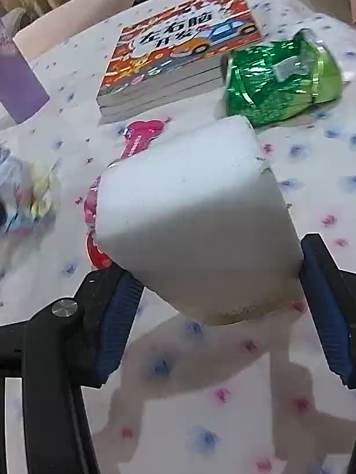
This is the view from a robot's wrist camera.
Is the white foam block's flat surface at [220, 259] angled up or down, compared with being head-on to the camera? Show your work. Normal (right, down, forward): [0.09, 0.80, -0.59]
Result: down
